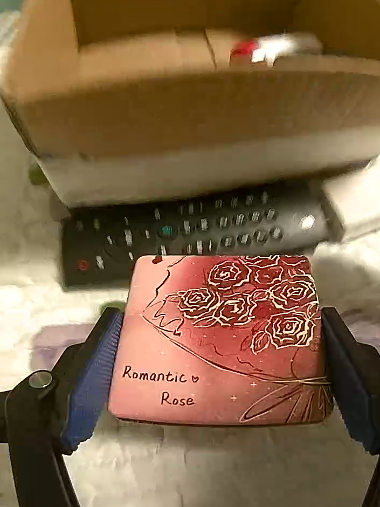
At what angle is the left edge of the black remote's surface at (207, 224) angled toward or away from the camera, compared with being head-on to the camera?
3 degrees toward the camera
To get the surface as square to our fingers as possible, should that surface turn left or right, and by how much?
Turn it 6 degrees left
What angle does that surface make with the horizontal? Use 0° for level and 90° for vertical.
6 degrees
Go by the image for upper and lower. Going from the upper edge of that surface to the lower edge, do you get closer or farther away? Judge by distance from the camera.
Closer
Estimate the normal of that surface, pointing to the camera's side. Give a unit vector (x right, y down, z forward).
(0.01, -0.40, -0.92)
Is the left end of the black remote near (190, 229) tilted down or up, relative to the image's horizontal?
Down
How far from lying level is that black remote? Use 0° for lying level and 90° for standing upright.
2 degrees
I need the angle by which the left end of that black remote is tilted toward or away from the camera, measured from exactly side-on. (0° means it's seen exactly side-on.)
6 degrees toward the camera
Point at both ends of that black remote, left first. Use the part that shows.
(57, 252) and (324, 206)
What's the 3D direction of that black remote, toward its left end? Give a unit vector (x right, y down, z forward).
(-0.98, 0.18, -0.08)
